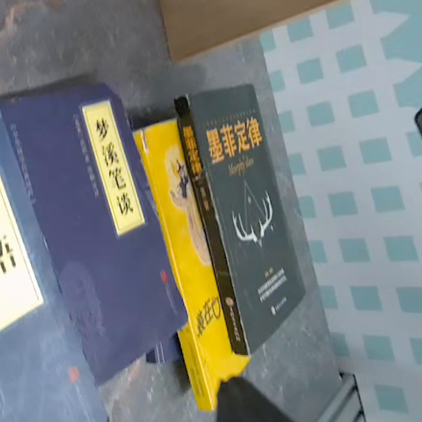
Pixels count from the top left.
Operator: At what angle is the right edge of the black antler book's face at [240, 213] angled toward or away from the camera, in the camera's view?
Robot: 66 degrees away from the camera
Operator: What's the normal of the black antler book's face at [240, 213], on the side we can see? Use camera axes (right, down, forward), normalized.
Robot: x=0.89, y=-0.11, z=-0.44
